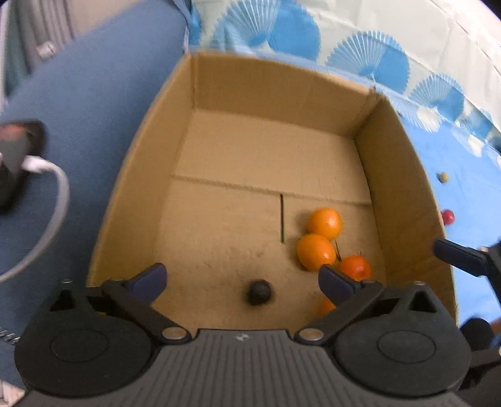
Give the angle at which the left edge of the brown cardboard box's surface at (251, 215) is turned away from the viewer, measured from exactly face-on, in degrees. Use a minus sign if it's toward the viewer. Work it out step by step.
Normal (right, down, forward): [0.15, -0.48, -0.87]
Result: -10

